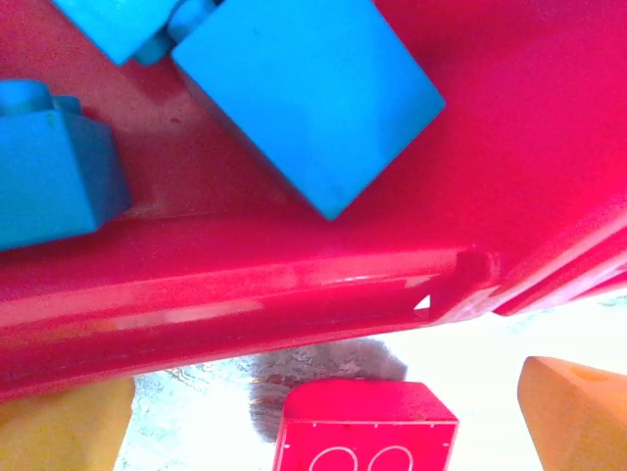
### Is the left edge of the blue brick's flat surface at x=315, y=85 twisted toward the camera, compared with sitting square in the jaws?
yes

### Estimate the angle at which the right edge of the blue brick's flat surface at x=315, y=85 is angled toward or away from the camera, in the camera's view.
14 degrees away

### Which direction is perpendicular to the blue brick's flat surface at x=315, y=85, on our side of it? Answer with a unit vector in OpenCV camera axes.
[0.22, 0.19, -0.96]

